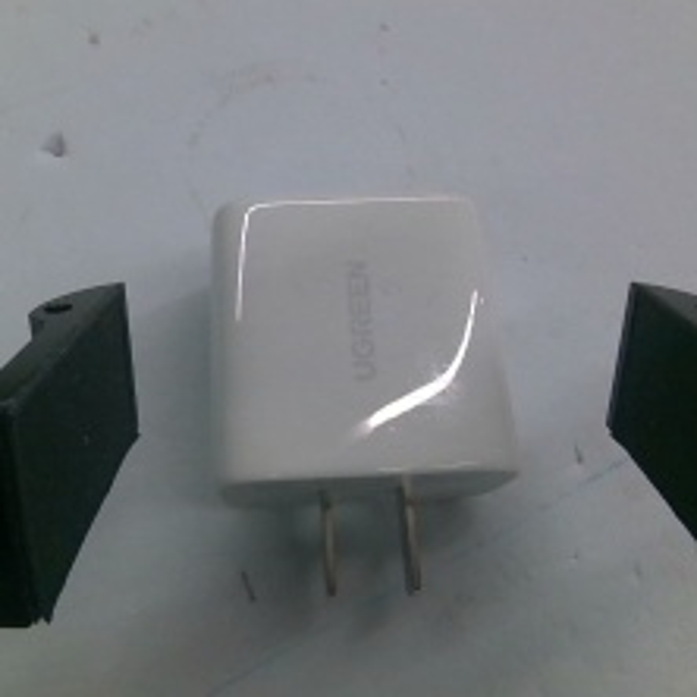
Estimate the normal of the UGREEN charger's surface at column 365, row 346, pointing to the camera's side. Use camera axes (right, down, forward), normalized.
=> [0.08, -0.38, -0.92]
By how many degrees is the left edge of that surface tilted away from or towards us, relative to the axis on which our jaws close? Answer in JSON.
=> {"direction": "towards", "degrees": 2}
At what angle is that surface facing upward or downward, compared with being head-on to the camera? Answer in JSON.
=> {"direction": "up", "degrees": 23}
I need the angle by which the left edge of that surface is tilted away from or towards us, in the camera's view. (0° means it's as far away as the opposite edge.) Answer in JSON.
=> {"direction": "towards", "degrees": 7}
